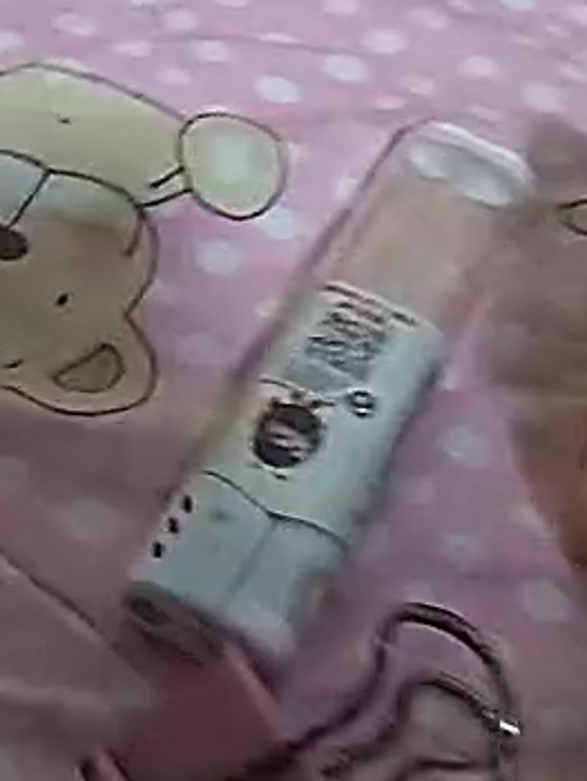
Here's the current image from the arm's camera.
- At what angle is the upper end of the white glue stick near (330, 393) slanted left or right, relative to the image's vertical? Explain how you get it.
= Ends: upper (474, 132); lower (187, 654)
Result: 29 deg right
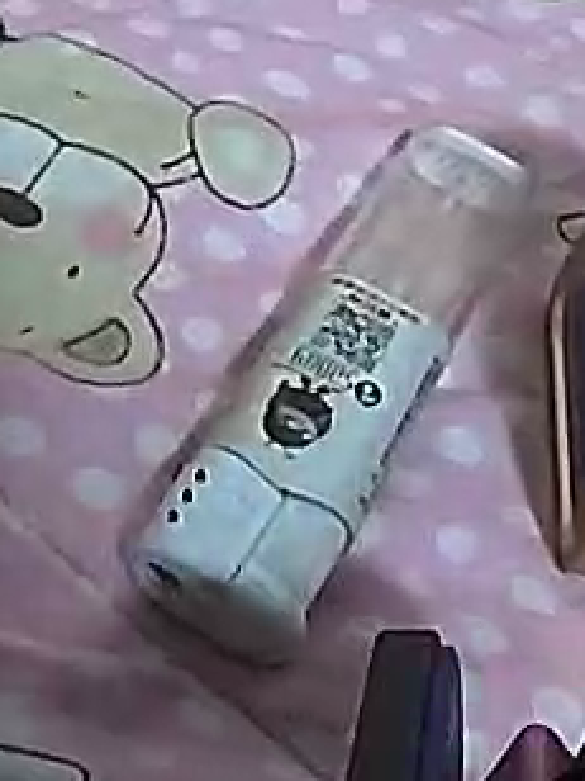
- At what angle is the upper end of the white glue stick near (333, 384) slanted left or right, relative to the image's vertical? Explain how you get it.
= Ends: upper (477, 138); lower (192, 630)
Result: 30 deg right
